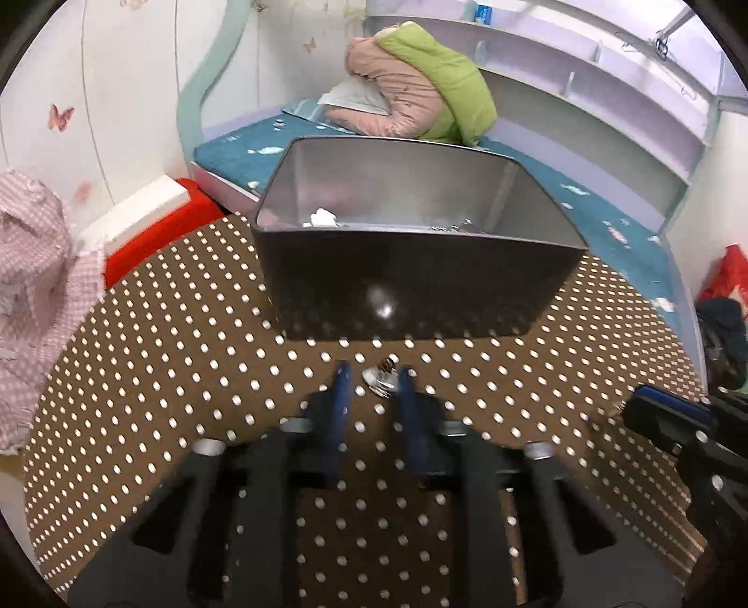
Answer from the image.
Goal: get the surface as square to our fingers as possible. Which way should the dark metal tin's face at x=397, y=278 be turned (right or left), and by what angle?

turn it 4 degrees left

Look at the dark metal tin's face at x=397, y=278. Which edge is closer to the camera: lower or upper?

upper

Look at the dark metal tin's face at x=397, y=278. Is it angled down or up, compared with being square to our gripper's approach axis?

down

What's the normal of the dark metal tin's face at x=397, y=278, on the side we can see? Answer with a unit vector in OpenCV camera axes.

(0.05, 0.79, -0.61)

